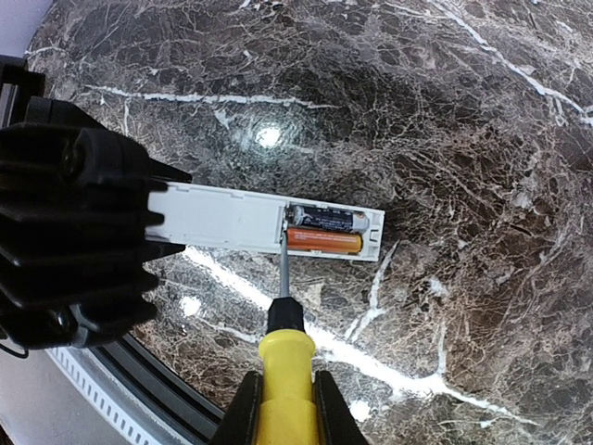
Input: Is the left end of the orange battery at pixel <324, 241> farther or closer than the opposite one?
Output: Closer.
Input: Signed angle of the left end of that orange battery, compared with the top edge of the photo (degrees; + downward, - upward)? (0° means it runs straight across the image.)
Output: -5
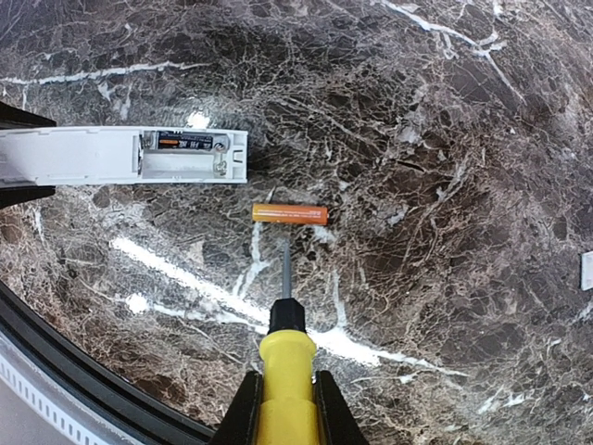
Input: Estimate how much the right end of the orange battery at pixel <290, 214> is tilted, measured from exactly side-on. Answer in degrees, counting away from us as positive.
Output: -7
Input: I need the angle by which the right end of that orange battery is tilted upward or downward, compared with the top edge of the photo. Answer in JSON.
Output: {"direction": "down", "degrees": 4}
